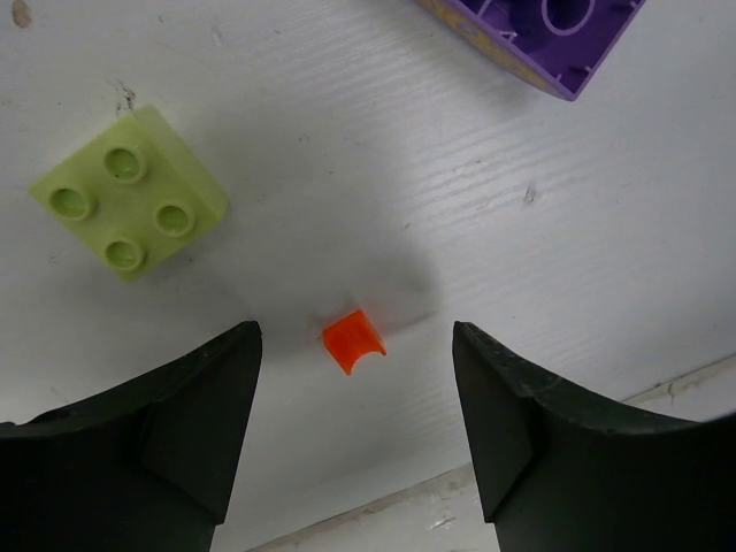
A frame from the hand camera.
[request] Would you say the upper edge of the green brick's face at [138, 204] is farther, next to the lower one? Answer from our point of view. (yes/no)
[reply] no
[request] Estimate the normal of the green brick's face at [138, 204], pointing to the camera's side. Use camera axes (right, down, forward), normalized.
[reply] [0.14, 0.47, -0.87]
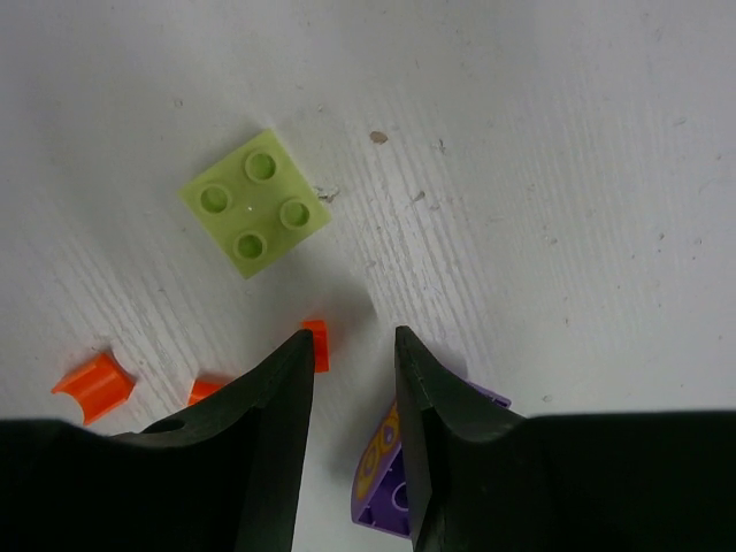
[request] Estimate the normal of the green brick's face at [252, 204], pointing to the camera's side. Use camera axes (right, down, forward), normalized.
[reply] [0.20, 0.22, -0.95]
